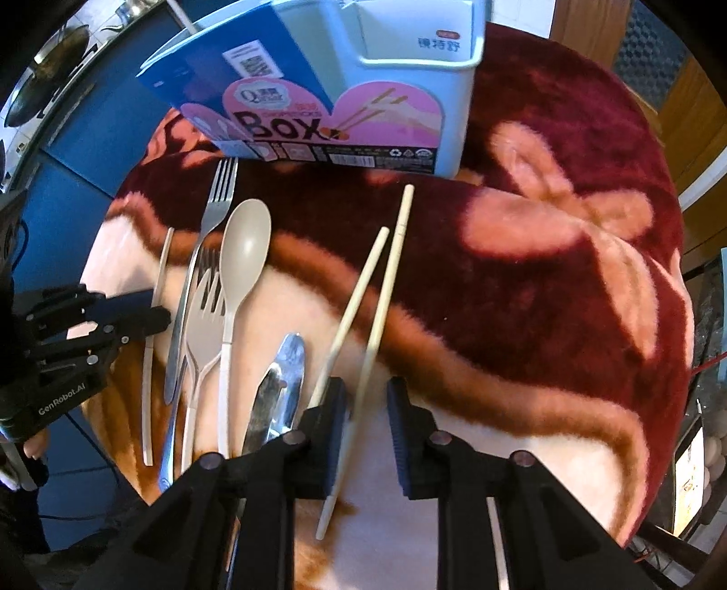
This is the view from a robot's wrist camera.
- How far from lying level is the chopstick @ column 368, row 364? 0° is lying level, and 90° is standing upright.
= 1 degree
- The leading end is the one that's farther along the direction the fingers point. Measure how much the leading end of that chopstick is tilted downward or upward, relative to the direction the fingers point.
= upward by 68 degrees
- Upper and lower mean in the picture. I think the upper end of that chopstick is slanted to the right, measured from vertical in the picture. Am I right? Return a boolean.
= true
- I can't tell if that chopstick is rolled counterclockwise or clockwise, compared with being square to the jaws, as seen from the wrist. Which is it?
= clockwise
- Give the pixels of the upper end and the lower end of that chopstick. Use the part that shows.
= column 411, row 184 and column 321, row 540
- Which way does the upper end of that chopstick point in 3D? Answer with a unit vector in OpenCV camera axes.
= x=0.24, y=-0.95, z=0.19
